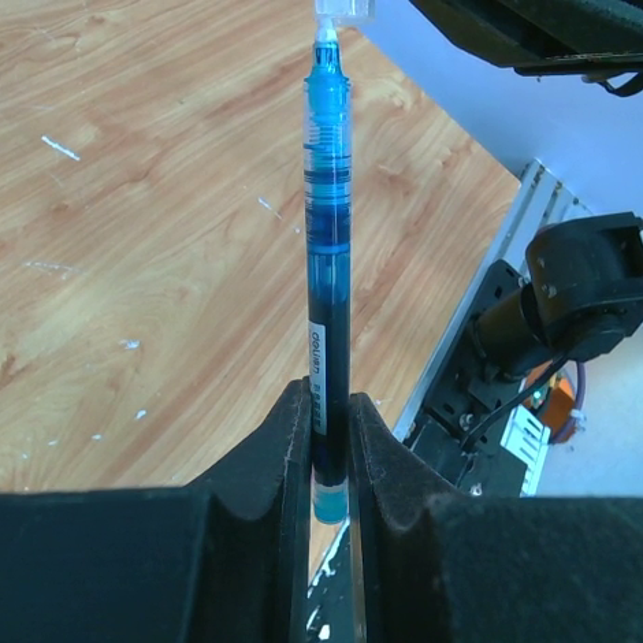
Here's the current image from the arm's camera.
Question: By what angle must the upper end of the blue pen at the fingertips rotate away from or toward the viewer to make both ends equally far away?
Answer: turn it 20° away from the viewer

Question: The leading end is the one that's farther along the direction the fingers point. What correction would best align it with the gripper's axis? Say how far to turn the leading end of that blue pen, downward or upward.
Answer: turn it 62° down

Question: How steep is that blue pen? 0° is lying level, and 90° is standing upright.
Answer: 43°

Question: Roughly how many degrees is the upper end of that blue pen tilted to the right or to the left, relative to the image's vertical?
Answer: 0°

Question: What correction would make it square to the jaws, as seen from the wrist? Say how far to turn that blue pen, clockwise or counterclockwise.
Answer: turn it 1° CW

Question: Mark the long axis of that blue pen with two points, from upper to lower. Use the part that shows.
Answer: (329, 21) and (330, 523)

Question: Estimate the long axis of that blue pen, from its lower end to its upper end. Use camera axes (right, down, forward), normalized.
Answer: x=-0.01, y=-0.93, z=-0.35

